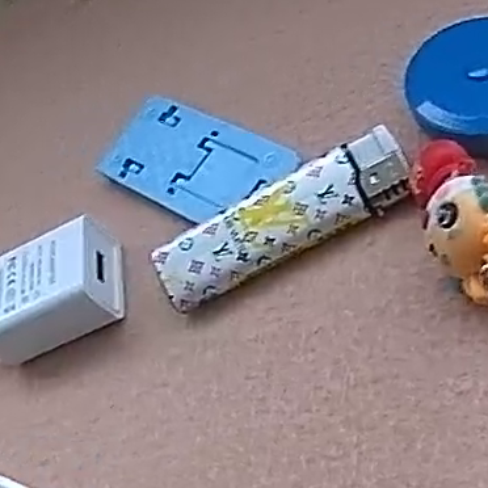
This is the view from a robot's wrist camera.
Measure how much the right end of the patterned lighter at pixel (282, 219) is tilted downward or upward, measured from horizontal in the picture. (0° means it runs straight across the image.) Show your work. Ends: right (405, 154); left (161, 287)
Result: up by 29 degrees
